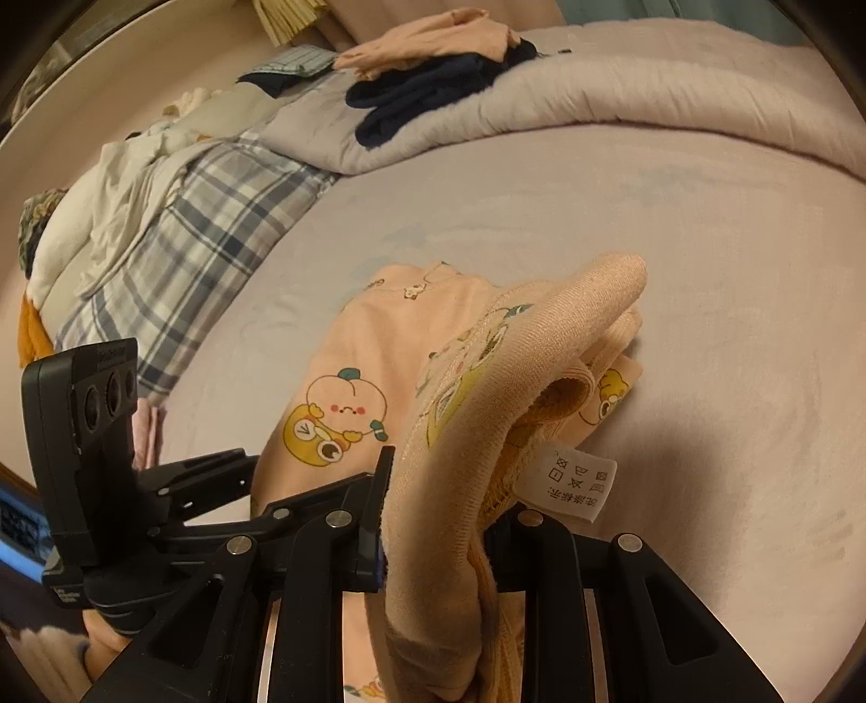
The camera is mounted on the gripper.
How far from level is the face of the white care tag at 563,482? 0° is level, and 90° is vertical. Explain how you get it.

Normal (right, down, forward): x=-0.06, y=-0.38, z=-0.92
Up: x=-0.45, y=-0.57, z=-0.69
Result: 28 deg

